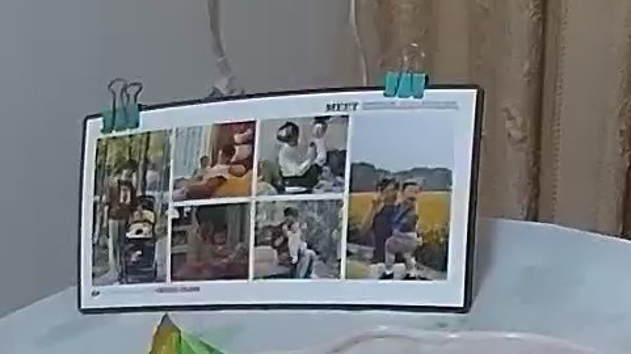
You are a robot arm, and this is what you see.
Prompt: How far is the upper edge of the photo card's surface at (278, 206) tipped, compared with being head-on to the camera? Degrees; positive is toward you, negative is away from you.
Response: -4

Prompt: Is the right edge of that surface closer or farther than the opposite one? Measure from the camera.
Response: Closer

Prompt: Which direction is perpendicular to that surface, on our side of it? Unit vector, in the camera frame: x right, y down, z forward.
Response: x=-0.34, y=-0.10, z=-0.94

